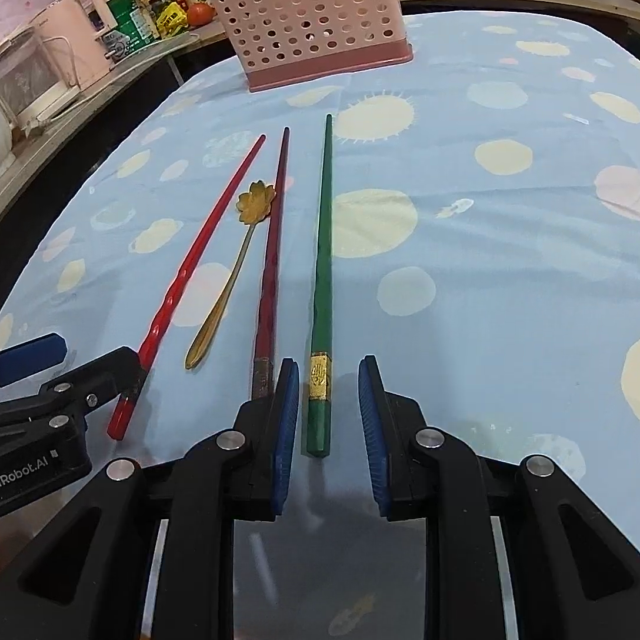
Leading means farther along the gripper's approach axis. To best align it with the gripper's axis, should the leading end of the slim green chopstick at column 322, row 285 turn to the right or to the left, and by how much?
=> turn it 1° left
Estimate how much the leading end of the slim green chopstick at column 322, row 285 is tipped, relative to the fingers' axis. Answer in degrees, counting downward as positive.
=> -36
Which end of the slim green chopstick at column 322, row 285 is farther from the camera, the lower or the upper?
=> upper
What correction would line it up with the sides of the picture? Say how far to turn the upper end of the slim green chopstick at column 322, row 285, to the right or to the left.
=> turn it 2° left
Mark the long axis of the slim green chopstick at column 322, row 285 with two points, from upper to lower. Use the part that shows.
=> column 328, row 114 and column 317, row 457
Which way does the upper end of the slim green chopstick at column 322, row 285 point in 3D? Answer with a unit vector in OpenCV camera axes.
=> (0.03, -0.84, 0.55)
